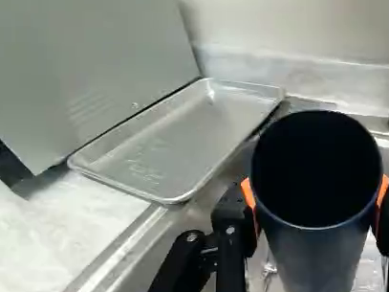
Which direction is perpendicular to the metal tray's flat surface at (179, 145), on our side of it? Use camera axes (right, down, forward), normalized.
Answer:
[-0.31, -0.76, -0.58]
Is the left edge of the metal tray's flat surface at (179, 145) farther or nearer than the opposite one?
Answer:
farther
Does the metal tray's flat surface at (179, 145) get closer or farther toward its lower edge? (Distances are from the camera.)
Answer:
closer
